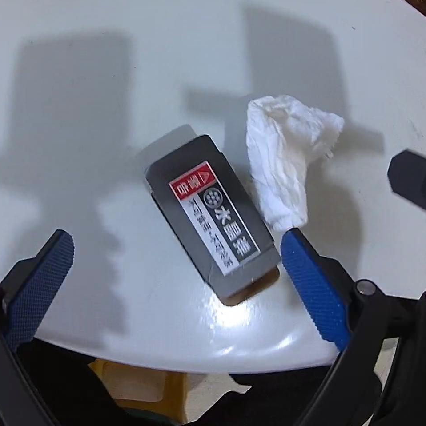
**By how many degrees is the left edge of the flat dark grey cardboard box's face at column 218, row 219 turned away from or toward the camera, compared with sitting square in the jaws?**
2° away from the camera

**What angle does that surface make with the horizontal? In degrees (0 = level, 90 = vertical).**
6°

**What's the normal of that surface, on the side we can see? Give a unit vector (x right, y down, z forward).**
[0.11, 0.06, -0.99]

